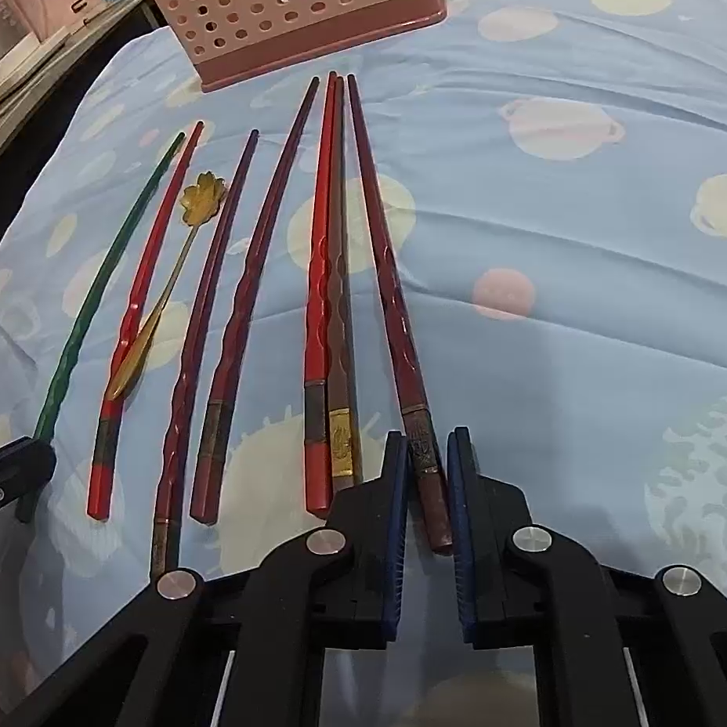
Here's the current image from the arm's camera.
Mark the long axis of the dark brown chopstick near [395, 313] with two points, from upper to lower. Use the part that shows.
[350, 75] and [445, 551]
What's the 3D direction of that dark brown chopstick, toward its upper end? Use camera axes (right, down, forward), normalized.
(-0.13, -0.85, 0.52)
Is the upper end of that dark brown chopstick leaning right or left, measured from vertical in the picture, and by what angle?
left by 11 degrees
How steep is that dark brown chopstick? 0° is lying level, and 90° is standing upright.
1 degree
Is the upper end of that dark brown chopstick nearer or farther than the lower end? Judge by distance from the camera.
farther
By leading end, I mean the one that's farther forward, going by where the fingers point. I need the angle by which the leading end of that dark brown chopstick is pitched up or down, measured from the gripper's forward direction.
up by 41 degrees
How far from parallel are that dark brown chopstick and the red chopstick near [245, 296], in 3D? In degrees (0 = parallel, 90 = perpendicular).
12 degrees
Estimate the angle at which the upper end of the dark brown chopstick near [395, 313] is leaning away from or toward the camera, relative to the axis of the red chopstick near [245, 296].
away by 4 degrees
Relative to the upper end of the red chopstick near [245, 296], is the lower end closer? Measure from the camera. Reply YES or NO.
YES
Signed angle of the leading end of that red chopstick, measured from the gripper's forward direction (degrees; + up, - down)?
44
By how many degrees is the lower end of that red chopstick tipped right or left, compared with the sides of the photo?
left by 14 degrees
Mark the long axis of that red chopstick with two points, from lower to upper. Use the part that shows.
[202, 522] and [317, 77]
